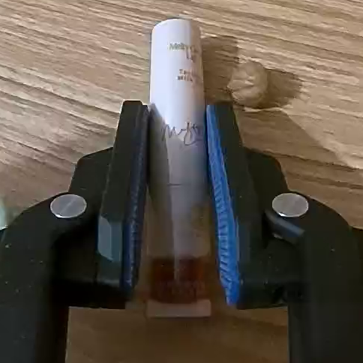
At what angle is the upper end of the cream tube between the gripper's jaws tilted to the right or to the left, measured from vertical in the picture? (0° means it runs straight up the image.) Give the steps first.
Ends: upper <172, 18>; lower <182, 317>
Result: 2 degrees to the left
